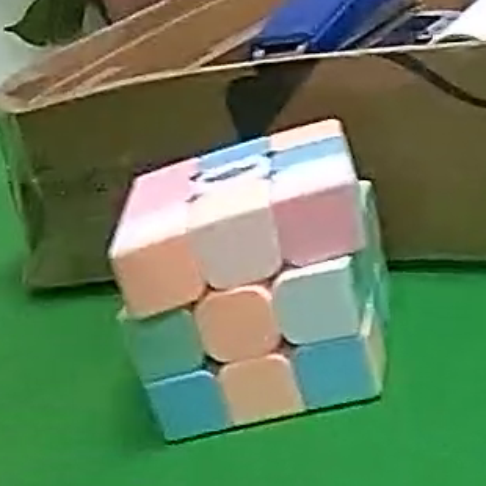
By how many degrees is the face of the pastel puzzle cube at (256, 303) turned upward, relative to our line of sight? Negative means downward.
-29
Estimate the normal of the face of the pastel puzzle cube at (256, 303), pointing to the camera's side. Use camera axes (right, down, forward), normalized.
x=-0.10, y=0.42, z=-0.90
